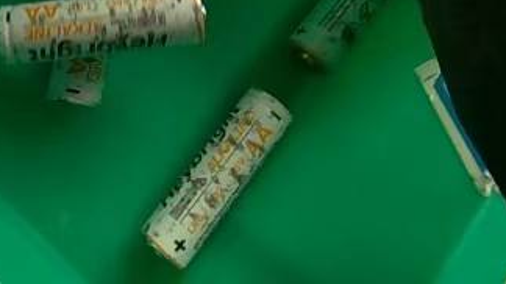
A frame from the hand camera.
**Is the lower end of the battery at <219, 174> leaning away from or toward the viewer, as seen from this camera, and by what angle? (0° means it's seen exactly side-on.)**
Toward the viewer by 6°

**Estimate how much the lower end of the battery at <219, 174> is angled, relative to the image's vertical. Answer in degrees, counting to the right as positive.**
-36

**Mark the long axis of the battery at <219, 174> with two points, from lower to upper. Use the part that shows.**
<160, 254> and <274, 98>

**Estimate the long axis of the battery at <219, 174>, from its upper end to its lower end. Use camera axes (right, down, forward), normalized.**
[-0.60, 0.78, -0.17]

